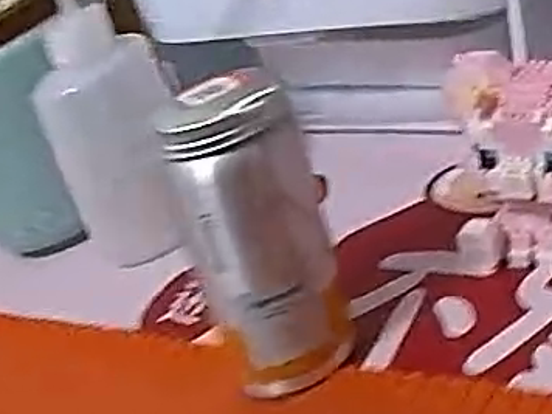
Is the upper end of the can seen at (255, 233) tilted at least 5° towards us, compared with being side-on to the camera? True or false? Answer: True
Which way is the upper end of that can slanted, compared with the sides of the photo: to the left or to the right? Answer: To the left
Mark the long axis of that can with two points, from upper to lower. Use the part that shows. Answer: (210, 78) and (308, 386)
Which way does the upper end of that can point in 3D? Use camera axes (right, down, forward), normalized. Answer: x=-0.30, y=-0.88, z=-0.36
